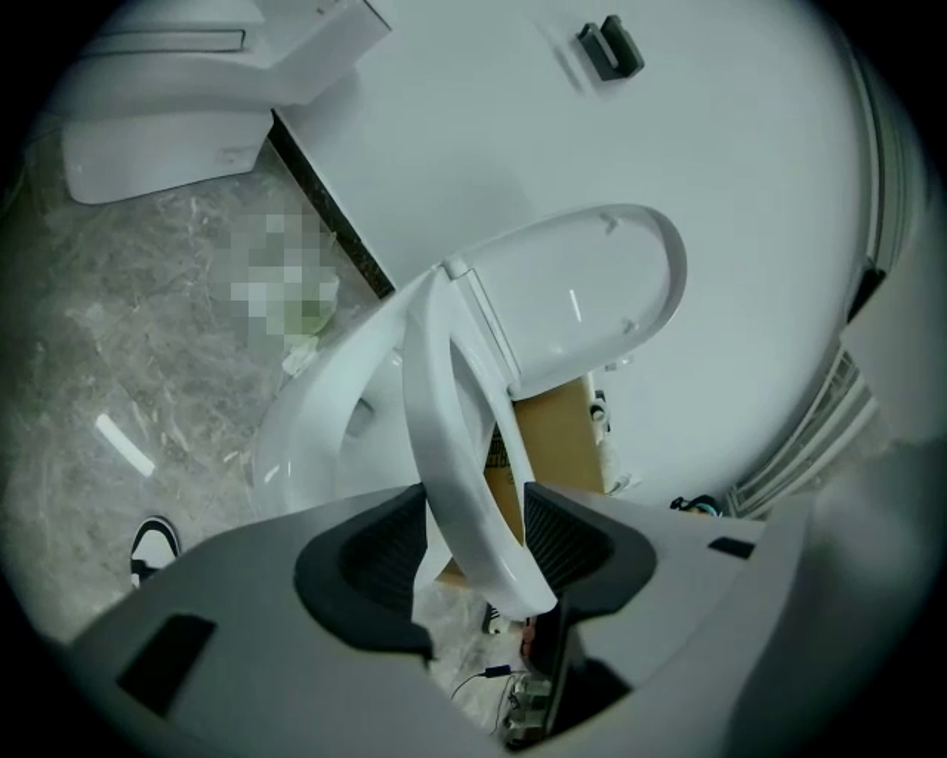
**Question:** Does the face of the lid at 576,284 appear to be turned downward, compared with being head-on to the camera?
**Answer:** yes

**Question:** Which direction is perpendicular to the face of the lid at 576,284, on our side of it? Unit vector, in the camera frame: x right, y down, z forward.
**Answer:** x=-0.04, y=0.58, z=-0.81

